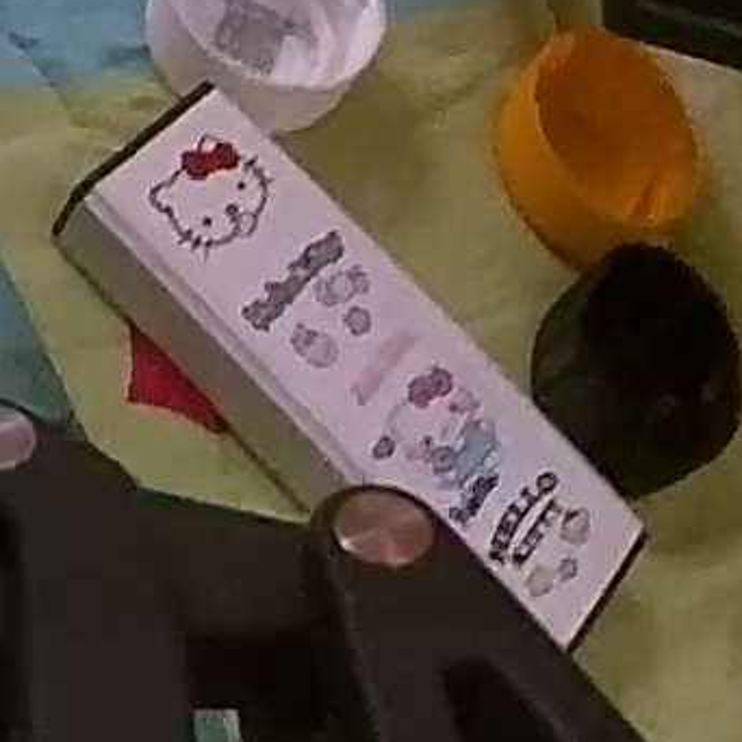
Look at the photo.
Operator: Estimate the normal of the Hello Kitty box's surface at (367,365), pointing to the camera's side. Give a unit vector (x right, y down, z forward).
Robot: x=0.48, y=-0.40, z=-0.78
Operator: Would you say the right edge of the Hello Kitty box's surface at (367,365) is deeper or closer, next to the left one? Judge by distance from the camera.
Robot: Deeper.
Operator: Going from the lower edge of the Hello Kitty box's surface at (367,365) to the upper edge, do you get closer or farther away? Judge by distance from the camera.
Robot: Farther away.
